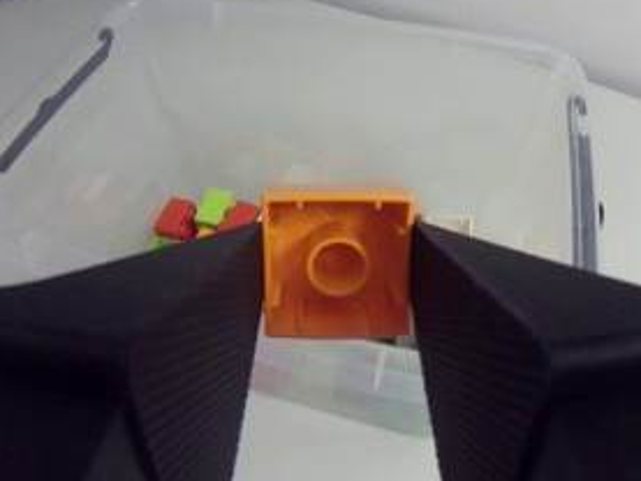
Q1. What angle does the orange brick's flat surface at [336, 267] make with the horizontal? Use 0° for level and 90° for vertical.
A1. 43°

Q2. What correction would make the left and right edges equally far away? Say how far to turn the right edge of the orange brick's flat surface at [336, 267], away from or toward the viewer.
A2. 0°

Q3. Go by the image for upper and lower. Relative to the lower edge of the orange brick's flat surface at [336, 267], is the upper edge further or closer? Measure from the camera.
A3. closer

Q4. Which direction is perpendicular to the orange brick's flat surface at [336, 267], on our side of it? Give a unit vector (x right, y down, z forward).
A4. x=-0.03, y=0.14, z=-0.99

